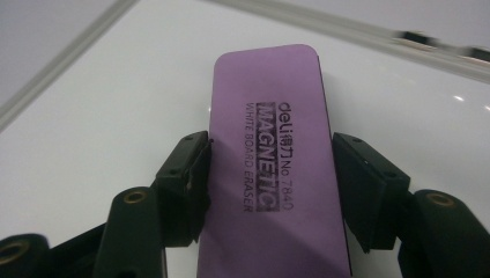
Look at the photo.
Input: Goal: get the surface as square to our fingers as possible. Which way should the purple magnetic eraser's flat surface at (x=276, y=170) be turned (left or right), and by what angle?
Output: turn it right by 13°
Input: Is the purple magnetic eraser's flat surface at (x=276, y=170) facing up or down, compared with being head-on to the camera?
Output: up
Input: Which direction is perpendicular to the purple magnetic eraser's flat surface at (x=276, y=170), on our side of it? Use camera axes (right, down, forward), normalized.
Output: (-0.16, -0.39, -0.90)
